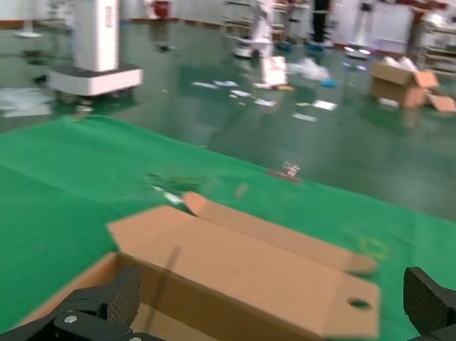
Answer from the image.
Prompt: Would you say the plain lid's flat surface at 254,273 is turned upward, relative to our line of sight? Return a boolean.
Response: True

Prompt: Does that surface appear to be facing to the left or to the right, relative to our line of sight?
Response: Right.

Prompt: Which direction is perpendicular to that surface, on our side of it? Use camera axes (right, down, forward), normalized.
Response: x=0.22, y=-0.96, z=-0.19

